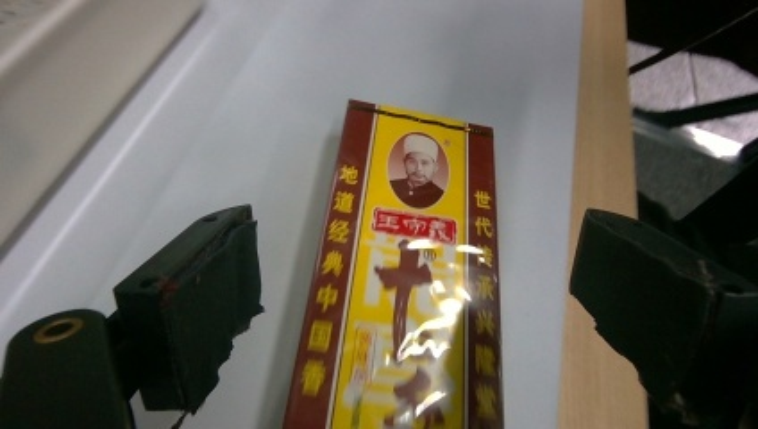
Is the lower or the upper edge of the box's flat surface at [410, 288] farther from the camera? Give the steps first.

Normal (right, down, forward): x=0.15, y=-0.47, z=-0.87
Result: Upper

